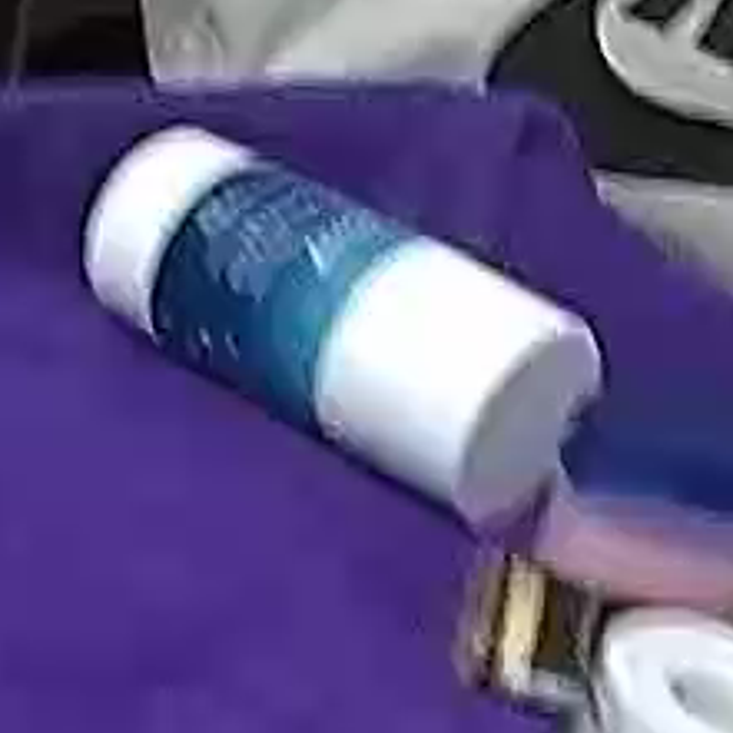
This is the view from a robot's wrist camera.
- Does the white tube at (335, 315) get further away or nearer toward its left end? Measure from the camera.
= further away
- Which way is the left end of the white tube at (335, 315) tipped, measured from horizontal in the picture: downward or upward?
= up
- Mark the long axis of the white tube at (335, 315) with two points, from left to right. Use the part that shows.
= (99, 191) and (565, 451)
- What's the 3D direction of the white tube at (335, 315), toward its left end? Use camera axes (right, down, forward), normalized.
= [-0.76, -0.45, 0.47]
